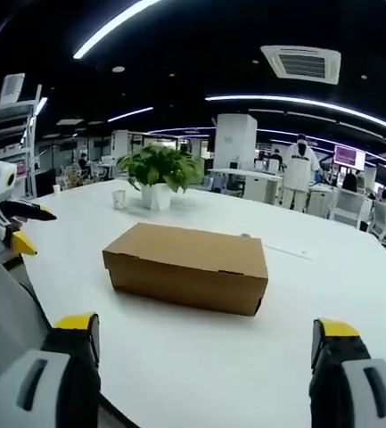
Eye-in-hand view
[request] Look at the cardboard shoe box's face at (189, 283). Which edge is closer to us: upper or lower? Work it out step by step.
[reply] Normal (right, down, forward): [-0.24, 0.32, -0.92]
Result: The upper edge.
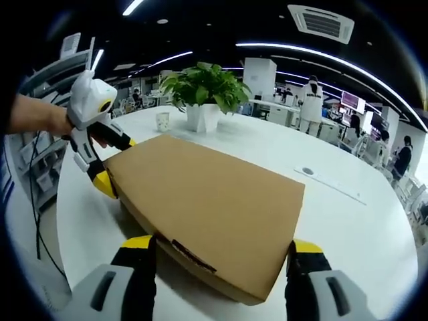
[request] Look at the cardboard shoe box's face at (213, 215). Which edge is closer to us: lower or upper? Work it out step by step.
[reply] Normal (right, down, forward): [0.05, -0.87, -0.48]
Result: The lower edge.
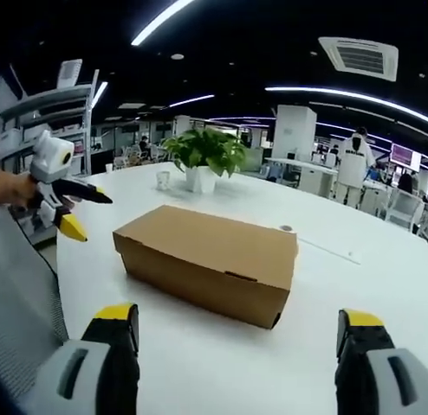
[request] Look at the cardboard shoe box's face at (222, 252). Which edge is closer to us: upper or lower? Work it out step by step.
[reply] Normal (right, down, forward): [0.04, -0.94, -0.35]
Result: The lower edge.
